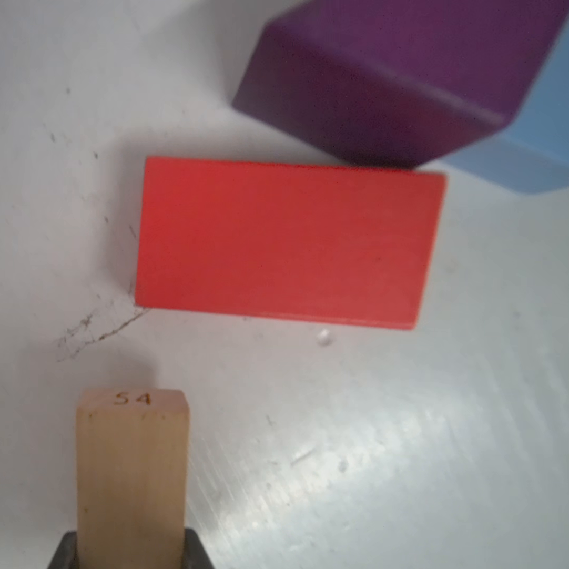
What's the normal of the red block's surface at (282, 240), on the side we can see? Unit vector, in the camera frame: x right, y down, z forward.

[0.34, 0.08, -0.94]

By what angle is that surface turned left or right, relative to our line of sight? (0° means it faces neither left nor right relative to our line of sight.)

20° right

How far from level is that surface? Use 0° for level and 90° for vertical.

1°

